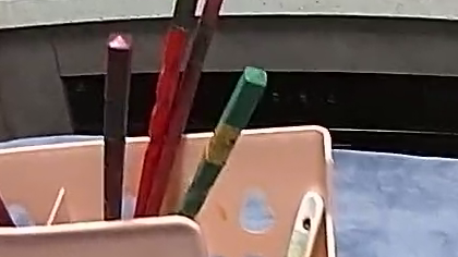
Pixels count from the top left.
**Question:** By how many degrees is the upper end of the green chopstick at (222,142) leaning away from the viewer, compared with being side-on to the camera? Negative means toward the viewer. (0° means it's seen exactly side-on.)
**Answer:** -41

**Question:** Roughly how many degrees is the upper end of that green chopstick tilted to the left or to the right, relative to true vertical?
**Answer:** 26° to the right.

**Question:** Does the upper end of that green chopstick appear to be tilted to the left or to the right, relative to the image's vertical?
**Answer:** To the right.

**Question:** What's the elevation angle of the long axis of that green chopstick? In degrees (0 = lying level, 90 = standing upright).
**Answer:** 61°.

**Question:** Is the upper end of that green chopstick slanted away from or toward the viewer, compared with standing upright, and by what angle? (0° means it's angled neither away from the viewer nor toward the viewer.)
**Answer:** 15° toward the viewer.

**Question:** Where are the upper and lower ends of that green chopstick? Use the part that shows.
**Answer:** (261,69) and (184,216)

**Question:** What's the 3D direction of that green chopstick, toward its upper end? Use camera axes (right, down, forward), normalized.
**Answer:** x=0.36, y=-0.69, z=-0.63

